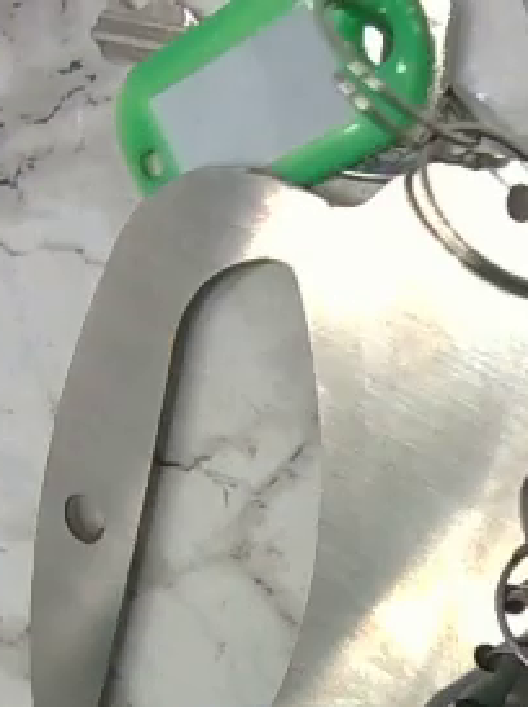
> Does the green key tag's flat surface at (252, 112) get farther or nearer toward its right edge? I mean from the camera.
nearer
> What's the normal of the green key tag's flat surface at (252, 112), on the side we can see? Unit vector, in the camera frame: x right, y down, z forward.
x=-0.61, y=0.13, z=-0.78
